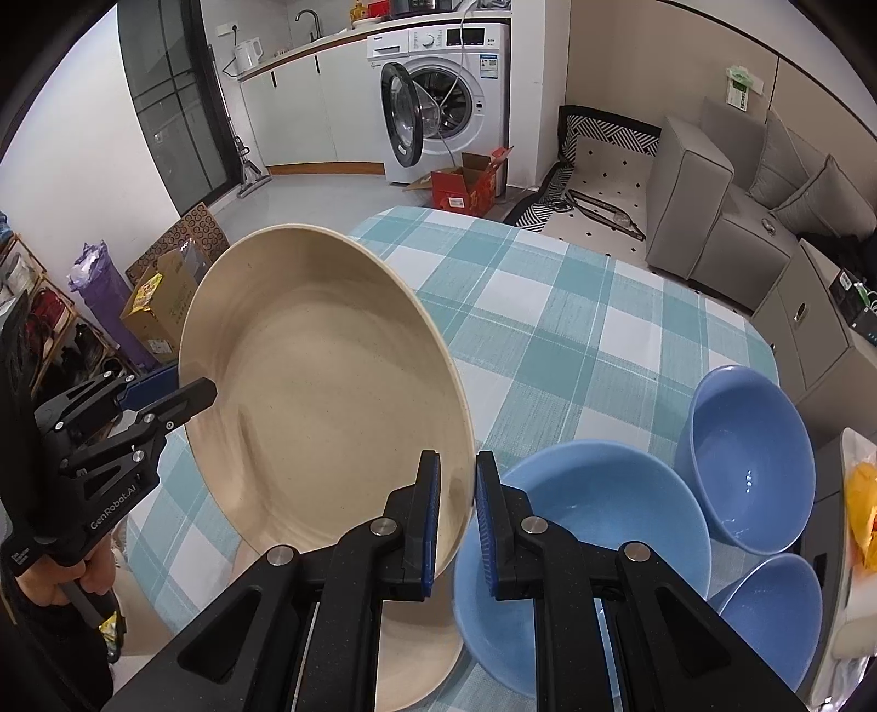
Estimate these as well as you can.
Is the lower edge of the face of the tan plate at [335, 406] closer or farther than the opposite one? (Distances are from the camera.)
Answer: Farther.
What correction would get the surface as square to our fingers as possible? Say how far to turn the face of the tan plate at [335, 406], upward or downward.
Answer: Turn it down by 6 degrees.
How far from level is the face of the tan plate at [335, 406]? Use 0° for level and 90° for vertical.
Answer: 44 degrees.
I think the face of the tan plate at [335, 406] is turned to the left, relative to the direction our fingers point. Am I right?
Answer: Yep.
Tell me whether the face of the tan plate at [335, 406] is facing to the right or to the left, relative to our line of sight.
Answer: Left.
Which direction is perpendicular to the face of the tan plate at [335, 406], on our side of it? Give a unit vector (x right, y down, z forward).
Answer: x=-0.34, y=0.09, z=-0.94
